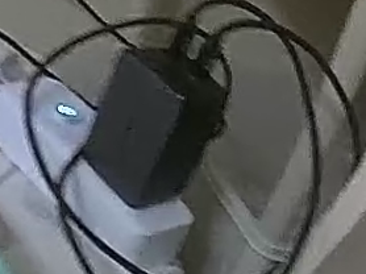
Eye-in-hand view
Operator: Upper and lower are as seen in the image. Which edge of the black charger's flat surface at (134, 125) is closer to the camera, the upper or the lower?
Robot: upper
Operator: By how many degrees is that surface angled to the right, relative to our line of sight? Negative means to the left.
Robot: -38
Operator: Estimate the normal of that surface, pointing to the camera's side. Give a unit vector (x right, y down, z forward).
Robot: [-0.57, 0.17, -0.81]
